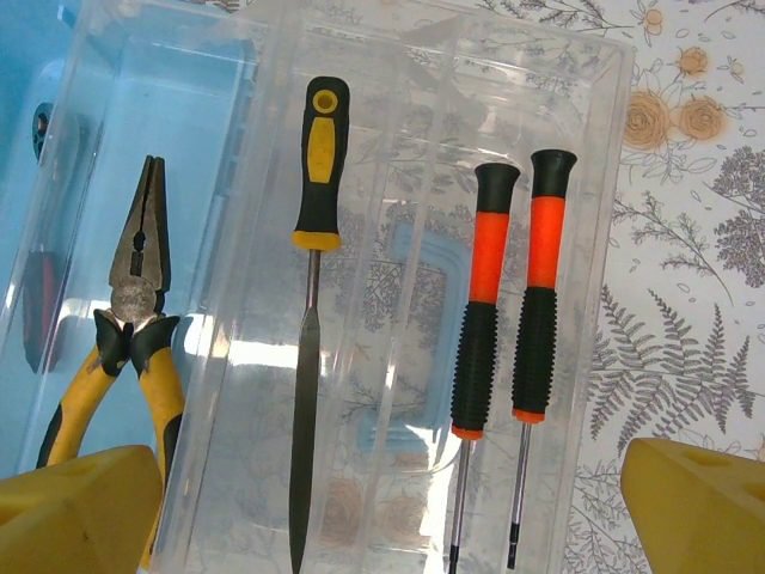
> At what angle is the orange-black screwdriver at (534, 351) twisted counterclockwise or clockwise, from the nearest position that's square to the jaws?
7 deg CW
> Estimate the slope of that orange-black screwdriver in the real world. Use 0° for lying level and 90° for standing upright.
5 deg
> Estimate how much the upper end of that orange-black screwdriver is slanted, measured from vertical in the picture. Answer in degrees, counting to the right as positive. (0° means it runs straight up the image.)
6
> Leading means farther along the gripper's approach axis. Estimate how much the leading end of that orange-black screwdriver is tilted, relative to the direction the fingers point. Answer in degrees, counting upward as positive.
65
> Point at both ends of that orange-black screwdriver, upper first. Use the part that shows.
(554, 150) and (511, 569)
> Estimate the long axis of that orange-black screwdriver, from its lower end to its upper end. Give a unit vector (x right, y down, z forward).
(0.10, -1.00, -0.01)
